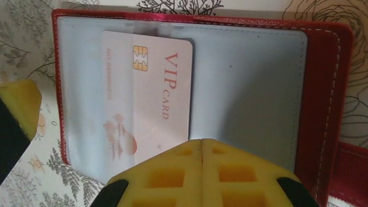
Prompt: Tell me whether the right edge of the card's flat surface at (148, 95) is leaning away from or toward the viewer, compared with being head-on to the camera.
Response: toward

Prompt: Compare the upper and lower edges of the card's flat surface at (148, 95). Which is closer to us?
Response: upper

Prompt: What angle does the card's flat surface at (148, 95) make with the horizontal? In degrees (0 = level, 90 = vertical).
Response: 1°

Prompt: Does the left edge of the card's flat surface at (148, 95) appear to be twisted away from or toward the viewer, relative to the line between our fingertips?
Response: away

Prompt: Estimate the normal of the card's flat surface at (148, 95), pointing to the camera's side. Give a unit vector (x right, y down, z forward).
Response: [-0.55, 0.30, -0.78]

